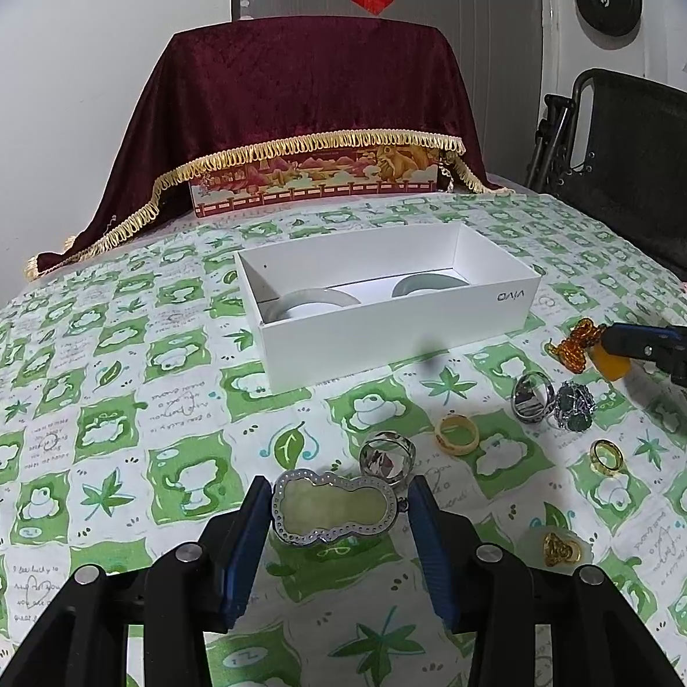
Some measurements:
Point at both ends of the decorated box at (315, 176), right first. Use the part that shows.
(441, 169) and (192, 200)

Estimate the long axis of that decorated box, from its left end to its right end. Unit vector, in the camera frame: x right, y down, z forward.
x=0.97, y=-0.19, z=0.16

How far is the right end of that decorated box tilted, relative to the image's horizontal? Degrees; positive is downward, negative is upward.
-7

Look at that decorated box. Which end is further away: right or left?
right

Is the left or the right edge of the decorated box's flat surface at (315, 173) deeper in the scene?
right

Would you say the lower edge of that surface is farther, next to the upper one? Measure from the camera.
yep

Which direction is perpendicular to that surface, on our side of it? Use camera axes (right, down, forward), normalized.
x=0.25, y=0.62, z=-0.74

